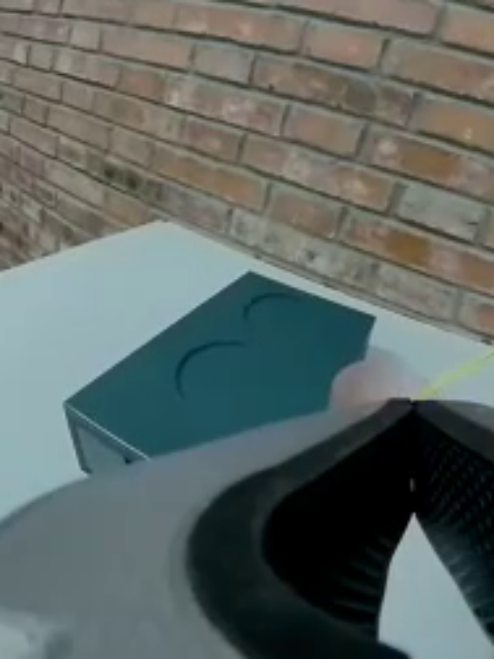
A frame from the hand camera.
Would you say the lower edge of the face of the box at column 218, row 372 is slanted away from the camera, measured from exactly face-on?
No
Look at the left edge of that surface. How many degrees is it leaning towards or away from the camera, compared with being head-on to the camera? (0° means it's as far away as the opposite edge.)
Towards the camera by 5°
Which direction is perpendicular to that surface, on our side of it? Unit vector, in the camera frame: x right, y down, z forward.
[0.11, -0.79, -0.60]
